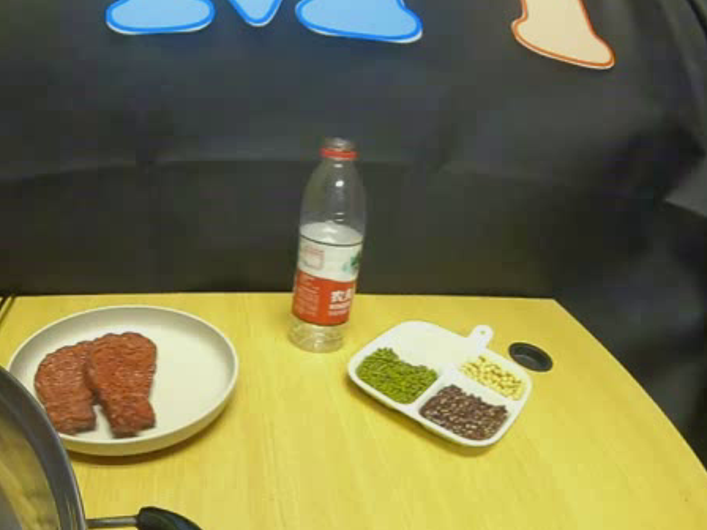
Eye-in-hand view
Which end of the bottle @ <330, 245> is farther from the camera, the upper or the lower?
Lower.
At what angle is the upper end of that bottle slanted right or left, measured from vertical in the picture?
6 deg right.
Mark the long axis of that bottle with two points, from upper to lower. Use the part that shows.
<337, 139> and <314, 351>
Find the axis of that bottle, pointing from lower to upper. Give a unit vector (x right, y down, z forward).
[0.14, -0.97, -0.19]
